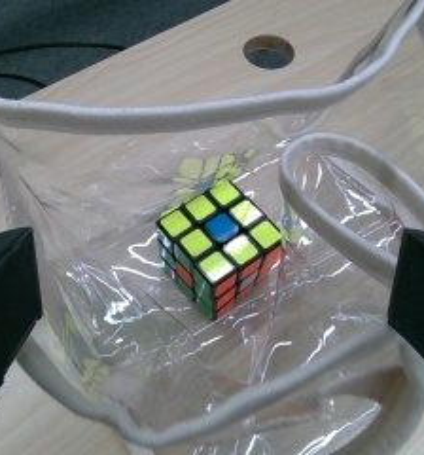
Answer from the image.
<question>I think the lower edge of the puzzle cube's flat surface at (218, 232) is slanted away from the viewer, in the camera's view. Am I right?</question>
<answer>no</answer>
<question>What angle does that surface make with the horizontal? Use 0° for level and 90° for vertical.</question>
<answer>2°</answer>
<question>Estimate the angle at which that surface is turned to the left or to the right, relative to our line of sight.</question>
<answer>right by 7°</answer>
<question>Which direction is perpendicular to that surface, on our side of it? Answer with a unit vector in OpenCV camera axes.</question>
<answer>x=0.09, y=-0.48, z=-0.88</answer>
